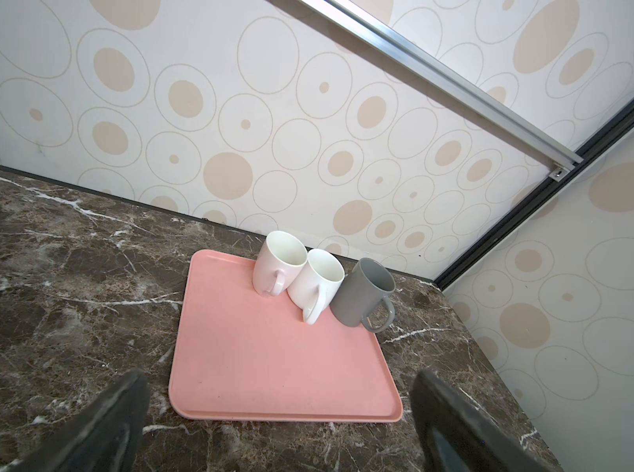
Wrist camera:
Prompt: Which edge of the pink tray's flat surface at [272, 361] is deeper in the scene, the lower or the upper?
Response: Upper

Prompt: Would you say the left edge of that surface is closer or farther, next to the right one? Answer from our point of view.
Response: Closer

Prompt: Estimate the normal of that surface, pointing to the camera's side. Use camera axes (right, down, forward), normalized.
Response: (0.48, -0.72, -0.50)

